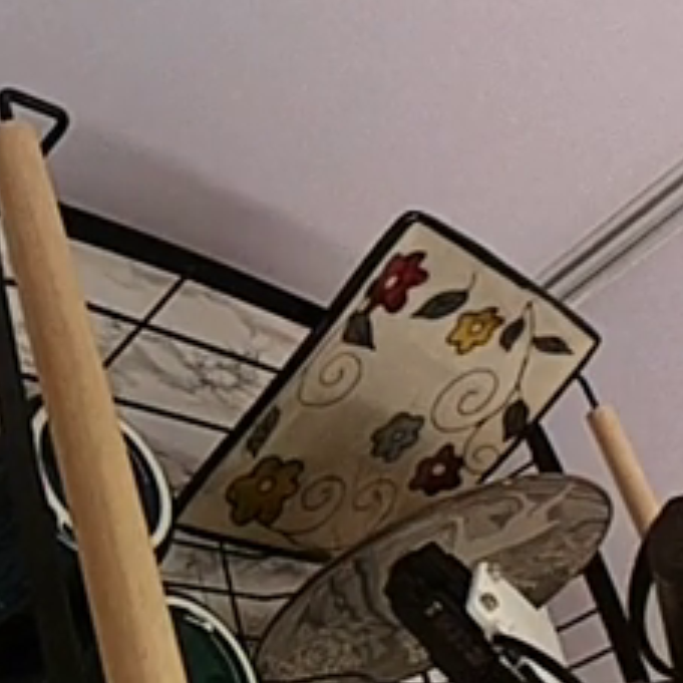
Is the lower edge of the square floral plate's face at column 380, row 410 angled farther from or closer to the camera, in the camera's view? Farther from the camera
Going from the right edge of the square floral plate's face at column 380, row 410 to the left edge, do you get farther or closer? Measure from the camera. Closer
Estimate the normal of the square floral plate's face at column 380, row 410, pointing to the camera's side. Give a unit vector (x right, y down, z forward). x=0.49, y=0.60, z=-0.64
